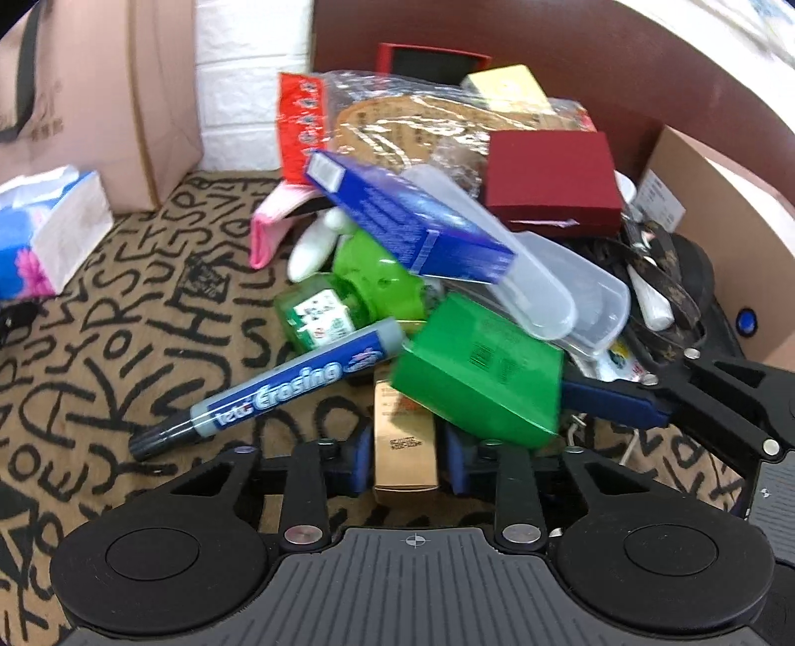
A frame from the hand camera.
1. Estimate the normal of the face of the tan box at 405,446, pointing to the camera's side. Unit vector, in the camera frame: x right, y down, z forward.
(0.03, -0.63, -0.78)
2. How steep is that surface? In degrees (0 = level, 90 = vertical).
6°
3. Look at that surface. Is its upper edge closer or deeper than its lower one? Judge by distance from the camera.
deeper
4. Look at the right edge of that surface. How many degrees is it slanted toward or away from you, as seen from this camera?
3° away
